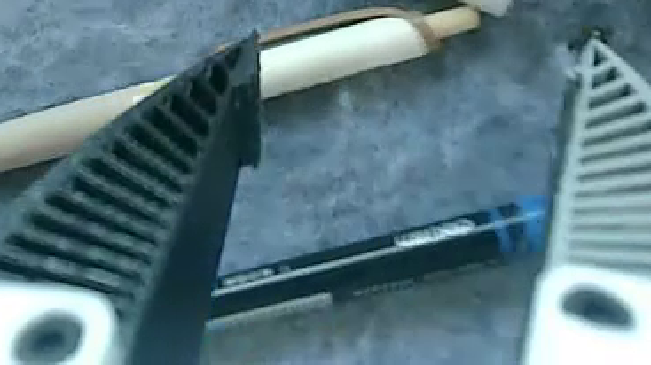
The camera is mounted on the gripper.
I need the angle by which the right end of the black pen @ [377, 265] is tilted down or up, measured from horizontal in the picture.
14° up
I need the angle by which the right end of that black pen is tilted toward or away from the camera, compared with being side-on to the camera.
0°
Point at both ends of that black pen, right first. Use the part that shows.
[550, 221] and [205, 309]
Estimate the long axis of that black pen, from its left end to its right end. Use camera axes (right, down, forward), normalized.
x=0.97, y=-0.25, z=-0.04
